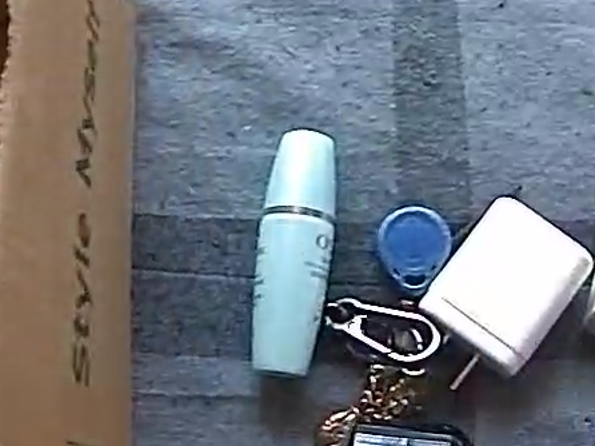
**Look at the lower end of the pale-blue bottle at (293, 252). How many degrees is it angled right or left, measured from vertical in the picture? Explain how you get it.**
Ends: lower (278, 375); upper (308, 128)
Result: 7 deg left.

